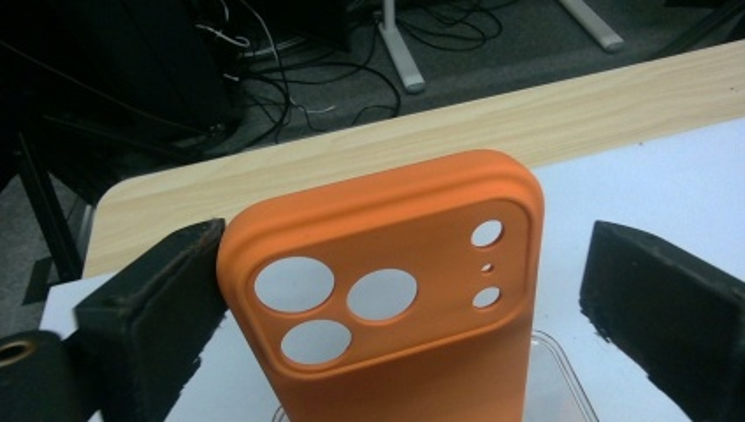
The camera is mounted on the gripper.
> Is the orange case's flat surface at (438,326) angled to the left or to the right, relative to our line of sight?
right
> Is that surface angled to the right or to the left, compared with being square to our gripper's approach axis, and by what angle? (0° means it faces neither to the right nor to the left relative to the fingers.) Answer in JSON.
{"direction": "right", "degrees": 11}
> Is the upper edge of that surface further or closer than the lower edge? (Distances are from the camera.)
closer
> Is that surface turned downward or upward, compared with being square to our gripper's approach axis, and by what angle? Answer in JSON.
{"direction": "down", "degrees": 12}
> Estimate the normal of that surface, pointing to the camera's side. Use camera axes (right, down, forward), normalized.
(0.18, 0.50, -0.85)
